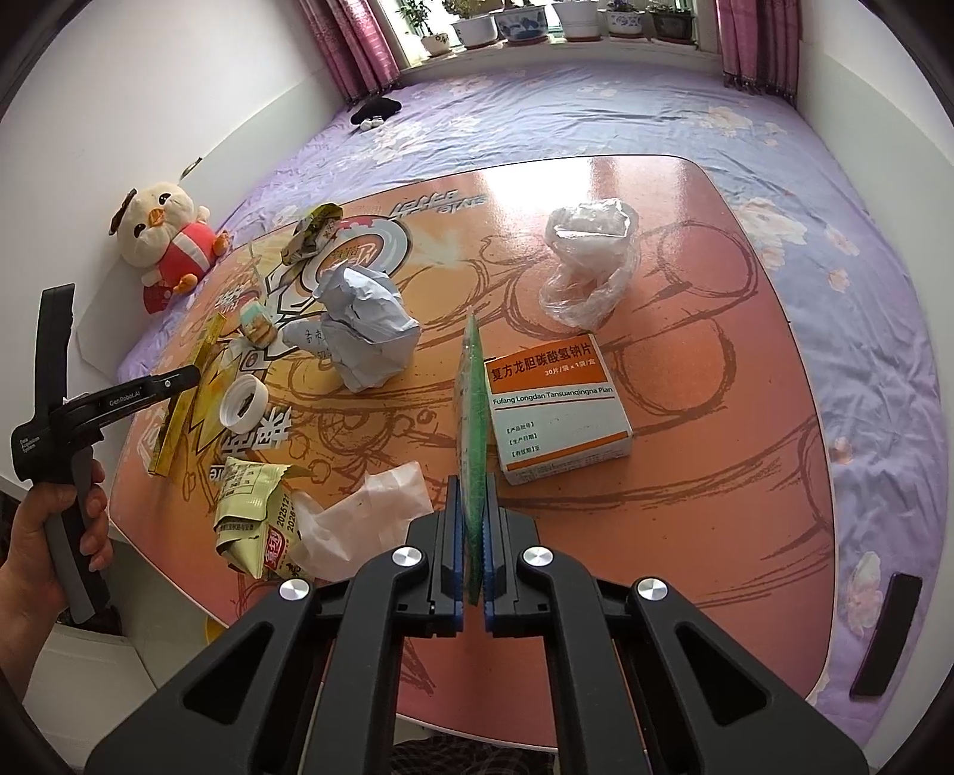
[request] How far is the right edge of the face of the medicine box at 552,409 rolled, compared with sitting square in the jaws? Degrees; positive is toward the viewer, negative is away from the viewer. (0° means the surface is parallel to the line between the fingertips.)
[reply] 16
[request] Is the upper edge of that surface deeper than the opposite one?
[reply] yes
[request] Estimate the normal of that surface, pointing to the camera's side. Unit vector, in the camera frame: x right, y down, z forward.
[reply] [-0.27, -0.48, -0.83]
